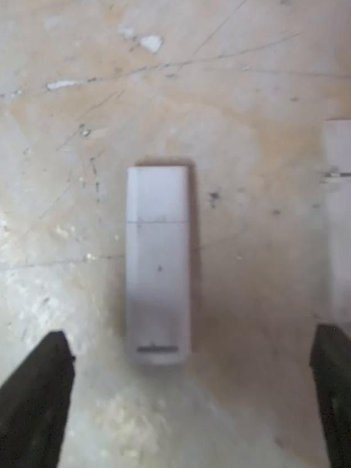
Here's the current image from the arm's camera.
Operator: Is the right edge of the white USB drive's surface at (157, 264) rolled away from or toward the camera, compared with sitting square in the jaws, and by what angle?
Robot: 5 degrees away from the camera
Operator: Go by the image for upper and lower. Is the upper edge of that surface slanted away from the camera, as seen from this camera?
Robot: Nope
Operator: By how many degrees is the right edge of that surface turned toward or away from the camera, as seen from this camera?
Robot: 0 degrees
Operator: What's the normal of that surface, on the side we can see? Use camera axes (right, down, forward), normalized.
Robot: x=0.05, y=0.17, z=-0.98
